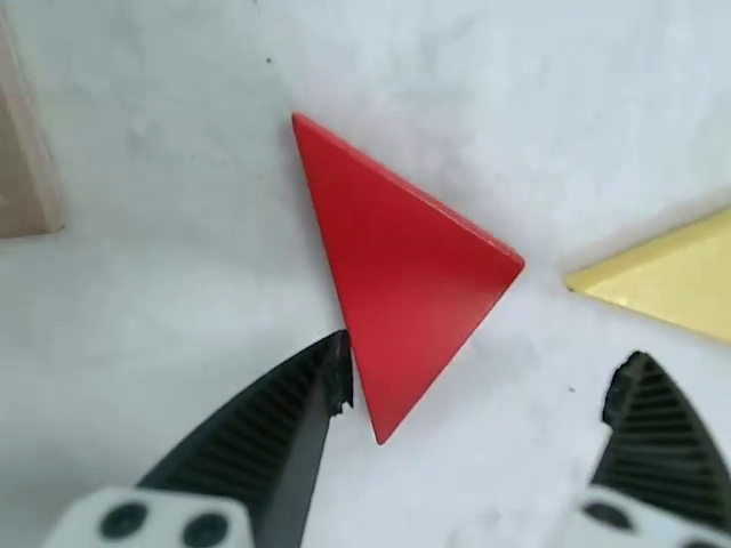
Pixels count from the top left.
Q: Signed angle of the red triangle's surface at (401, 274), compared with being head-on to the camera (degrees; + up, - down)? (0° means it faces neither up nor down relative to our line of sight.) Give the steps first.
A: Normal (right, down, forward): (0.02, 0.33, -0.95)
Result: -19
